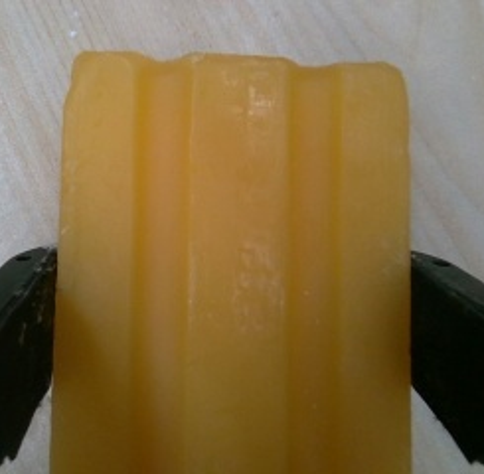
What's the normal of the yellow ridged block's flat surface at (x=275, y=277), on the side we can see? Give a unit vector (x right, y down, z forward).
[0.22, -0.05, -0.98]

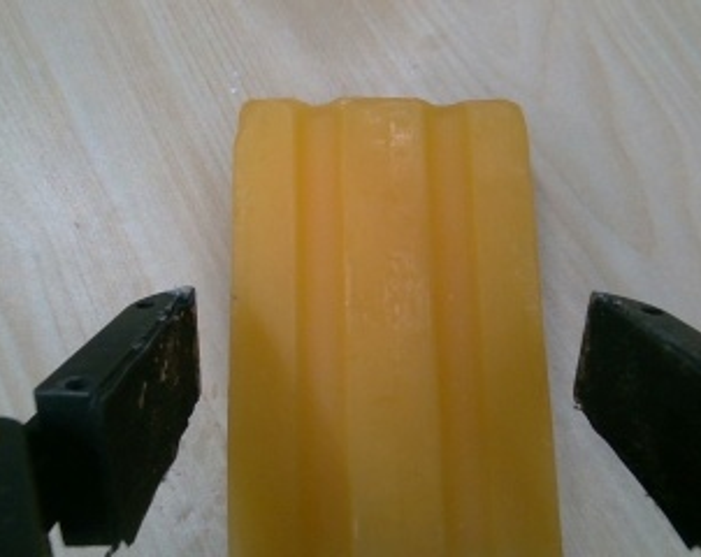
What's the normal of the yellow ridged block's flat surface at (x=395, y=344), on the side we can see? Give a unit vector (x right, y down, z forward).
[0.05, -0.16, -0.99]

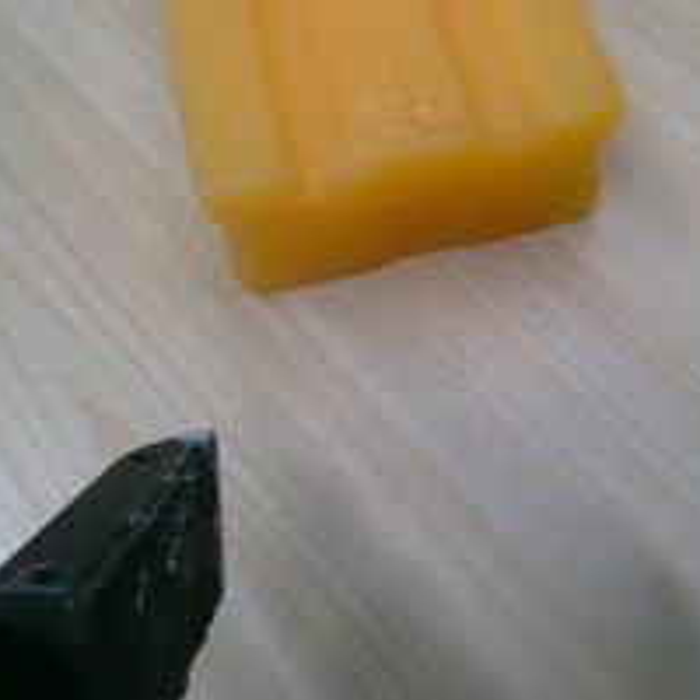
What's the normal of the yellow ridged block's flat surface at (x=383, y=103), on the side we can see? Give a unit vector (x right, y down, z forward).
[-0.10, -0.41, -0.90]

